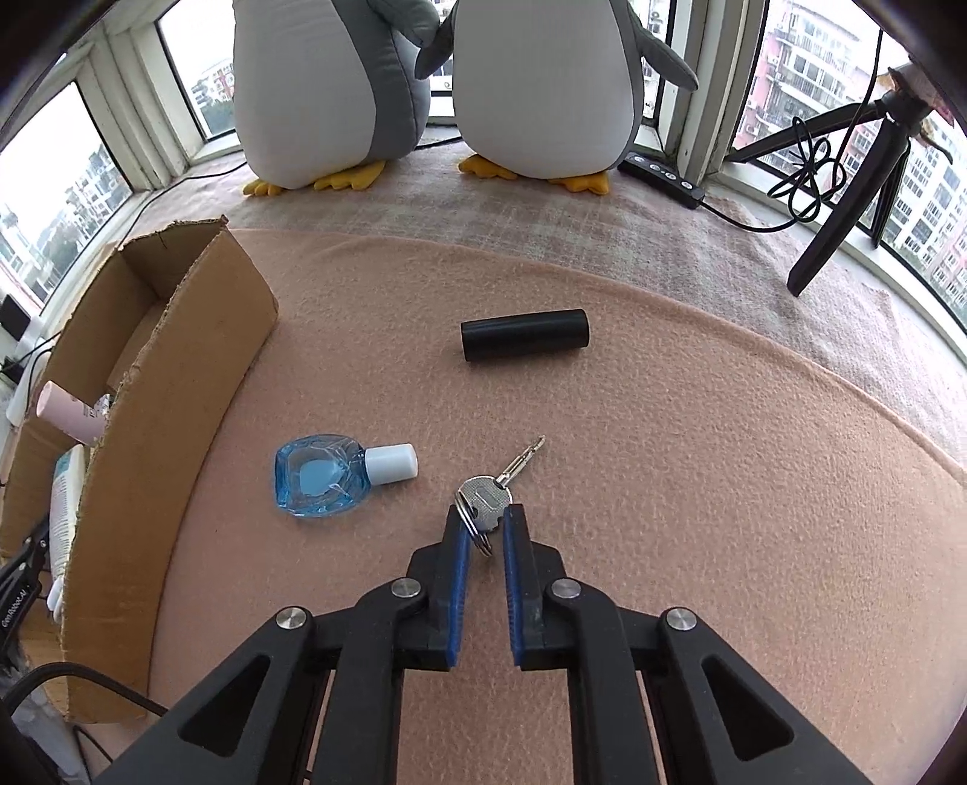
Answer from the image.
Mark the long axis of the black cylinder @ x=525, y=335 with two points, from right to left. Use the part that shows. x=589, y=326 and x=462, y=345
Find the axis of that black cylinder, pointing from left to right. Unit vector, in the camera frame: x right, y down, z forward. x=0.99, y=-0.17, z=-0.02
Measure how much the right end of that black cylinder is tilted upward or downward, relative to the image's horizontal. 9 degrees upward.
